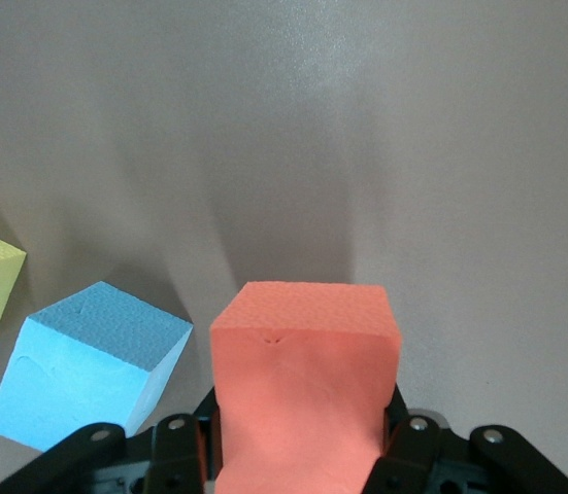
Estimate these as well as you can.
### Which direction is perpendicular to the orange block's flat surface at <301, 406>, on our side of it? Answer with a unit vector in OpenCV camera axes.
(-0.11, 0.20, -0.97)

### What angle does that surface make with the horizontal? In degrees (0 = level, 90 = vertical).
2 deg.

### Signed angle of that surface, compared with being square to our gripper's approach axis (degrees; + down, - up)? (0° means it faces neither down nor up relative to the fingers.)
7

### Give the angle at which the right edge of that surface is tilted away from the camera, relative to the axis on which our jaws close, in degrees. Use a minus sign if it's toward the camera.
0

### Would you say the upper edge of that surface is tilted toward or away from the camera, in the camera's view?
Toward.

